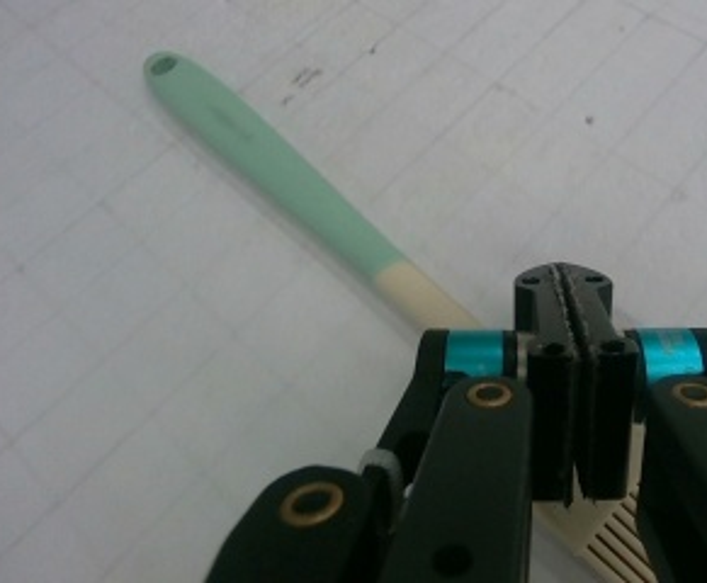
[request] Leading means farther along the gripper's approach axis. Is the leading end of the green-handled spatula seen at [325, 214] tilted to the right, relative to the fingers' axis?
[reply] Nope.
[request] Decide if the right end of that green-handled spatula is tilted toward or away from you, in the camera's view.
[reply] Toward.
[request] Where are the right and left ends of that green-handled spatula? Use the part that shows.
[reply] [465, 340] and [150, 56]
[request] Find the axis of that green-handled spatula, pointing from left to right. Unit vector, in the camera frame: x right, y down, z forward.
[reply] x=0.62, y=0.61, z=-0.49
